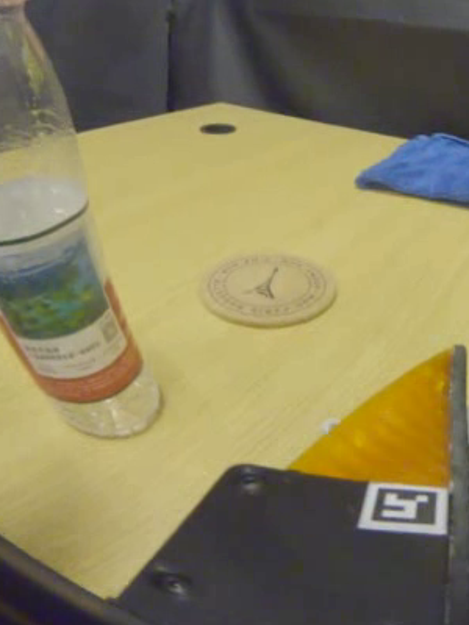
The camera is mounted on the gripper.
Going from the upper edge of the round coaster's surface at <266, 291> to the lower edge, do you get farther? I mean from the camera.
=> No
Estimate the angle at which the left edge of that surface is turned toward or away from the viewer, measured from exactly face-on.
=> 7 degrees away from the viewer
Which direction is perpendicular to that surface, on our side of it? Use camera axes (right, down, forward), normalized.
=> x=-0.10, y=-0.79, z=-0.60
